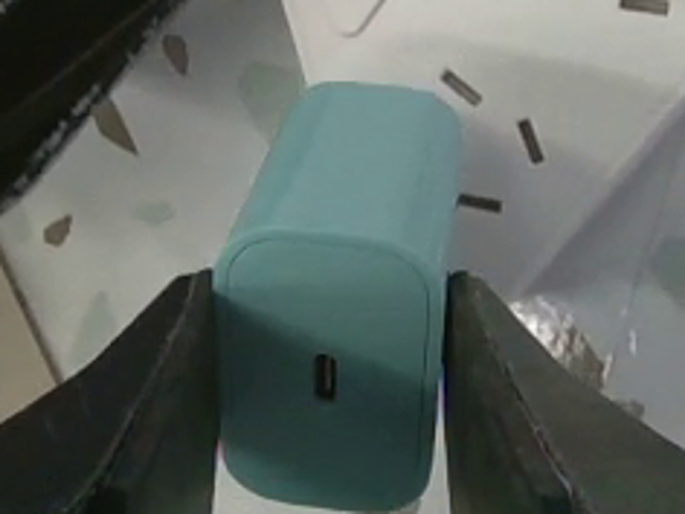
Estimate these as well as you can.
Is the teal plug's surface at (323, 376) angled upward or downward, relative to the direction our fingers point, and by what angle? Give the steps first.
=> Normal (right, down, forward): x=-0.16, y=0.47, z=-0.87
Fingers: x=0.00, y=-0.82, z=0.58
Result: Up by 26 degrees
